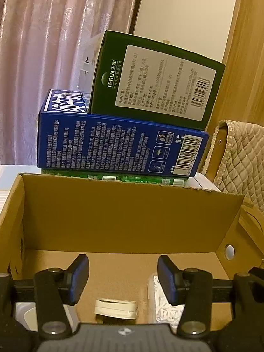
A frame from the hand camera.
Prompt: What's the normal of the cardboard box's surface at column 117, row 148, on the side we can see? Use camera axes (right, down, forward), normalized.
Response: [0.27, 0.49, -0.83]

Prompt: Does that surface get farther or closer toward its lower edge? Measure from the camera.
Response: farther

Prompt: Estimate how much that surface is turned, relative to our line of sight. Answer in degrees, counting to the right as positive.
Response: 14

